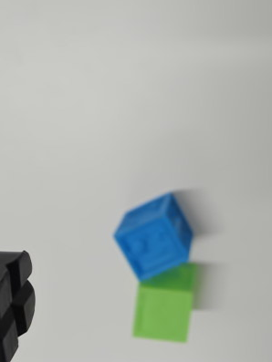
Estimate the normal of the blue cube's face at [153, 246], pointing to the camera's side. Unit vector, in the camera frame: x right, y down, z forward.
[-0.21, 0.32, -0.92]

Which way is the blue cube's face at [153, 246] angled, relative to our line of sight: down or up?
Down

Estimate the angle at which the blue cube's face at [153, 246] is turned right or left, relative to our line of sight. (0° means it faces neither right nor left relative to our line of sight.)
Left by 11°

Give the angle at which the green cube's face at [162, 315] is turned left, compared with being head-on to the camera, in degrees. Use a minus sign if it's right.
8

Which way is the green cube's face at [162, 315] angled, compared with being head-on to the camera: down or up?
Down

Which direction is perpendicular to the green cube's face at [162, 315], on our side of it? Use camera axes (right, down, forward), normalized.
[-0.19, 0.31, -0.93]

